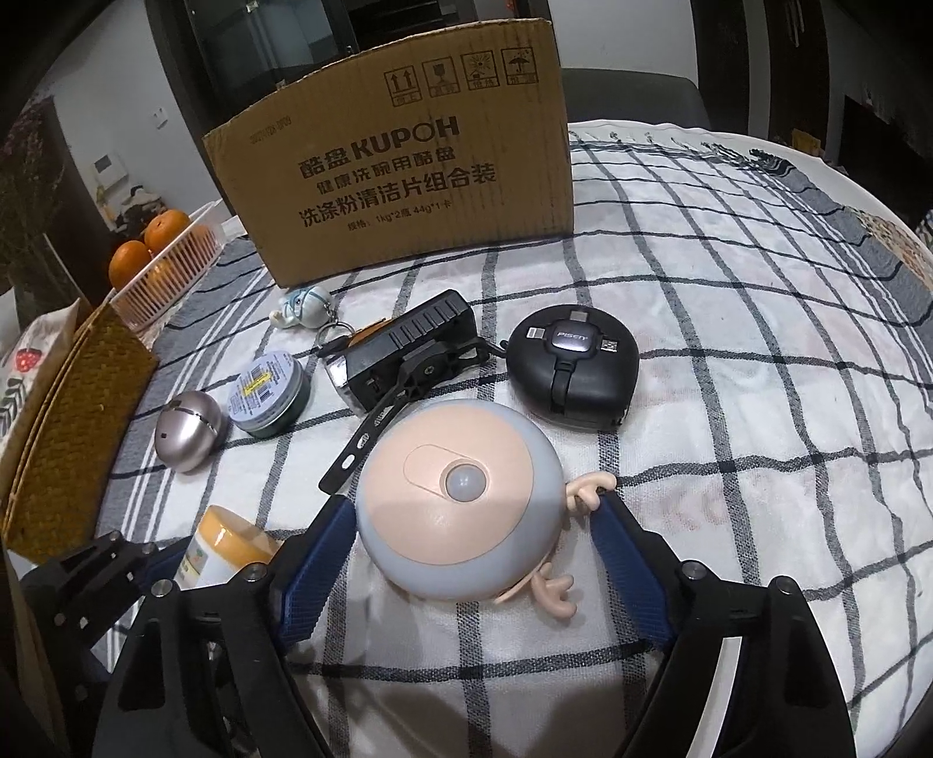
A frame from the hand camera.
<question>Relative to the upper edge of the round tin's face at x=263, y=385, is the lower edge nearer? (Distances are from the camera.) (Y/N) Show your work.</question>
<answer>Normal (right, down, forward): x=-0.21, y=-0.62, z=-0.75
Result: Y</answer>
